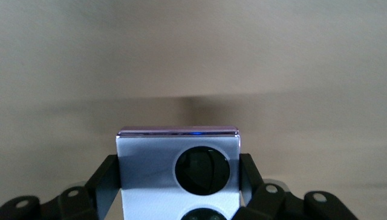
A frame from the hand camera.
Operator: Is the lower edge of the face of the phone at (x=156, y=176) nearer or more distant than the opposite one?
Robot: More distant
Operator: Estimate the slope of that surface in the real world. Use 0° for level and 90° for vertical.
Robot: 14°
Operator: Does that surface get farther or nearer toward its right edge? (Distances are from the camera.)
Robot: Nearer
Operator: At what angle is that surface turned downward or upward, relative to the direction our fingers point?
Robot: 1° downward
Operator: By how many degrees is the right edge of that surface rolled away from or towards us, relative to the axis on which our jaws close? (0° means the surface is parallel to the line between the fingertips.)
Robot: 4° towards us
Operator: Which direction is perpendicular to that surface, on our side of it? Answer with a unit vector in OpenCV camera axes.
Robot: [-0.07, 0.28, -0.96]
